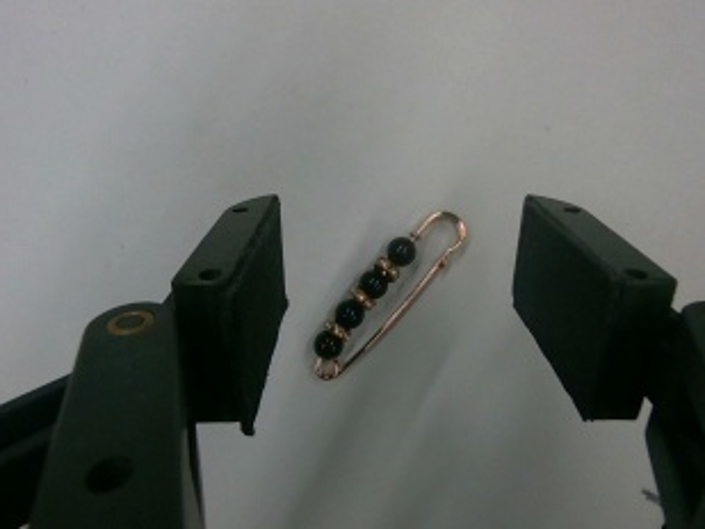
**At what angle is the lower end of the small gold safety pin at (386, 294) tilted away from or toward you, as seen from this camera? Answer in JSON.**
{"direction": "toward", "degrees": 5}

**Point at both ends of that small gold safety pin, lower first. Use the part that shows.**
(315, 372) and (456, 216)

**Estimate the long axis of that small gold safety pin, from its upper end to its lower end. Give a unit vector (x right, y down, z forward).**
x=-0.68, y=0.73, z=-0.08

